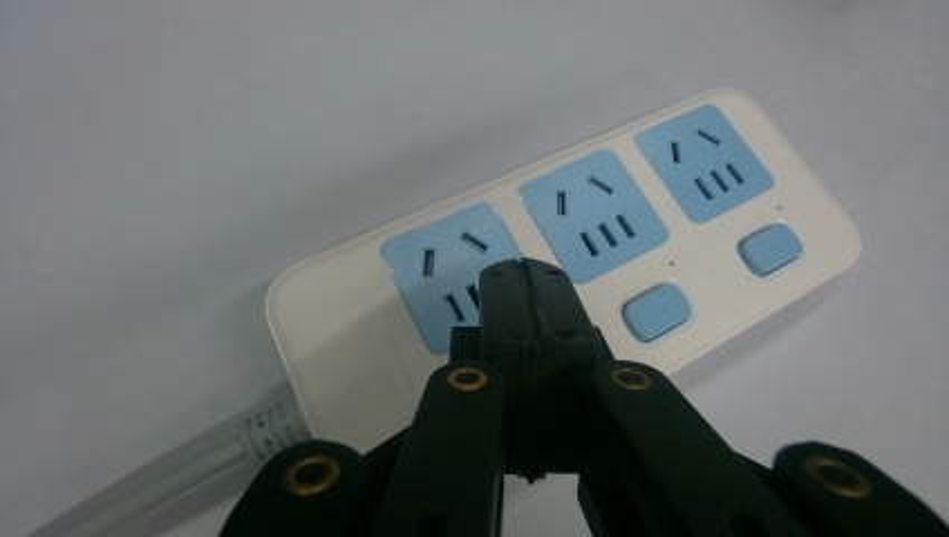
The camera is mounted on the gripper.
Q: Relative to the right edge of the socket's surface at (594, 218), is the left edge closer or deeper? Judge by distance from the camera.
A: Closer
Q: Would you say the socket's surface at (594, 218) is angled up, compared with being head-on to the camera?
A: Yes
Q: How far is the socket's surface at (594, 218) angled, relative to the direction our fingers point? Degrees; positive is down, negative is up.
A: -37
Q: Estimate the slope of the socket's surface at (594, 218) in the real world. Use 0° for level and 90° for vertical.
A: 0°
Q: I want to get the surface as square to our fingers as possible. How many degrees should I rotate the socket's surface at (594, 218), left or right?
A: Turn it left by 6°
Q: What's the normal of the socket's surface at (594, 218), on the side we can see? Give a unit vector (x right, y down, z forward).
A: (0.08, -0.34, -0.94)
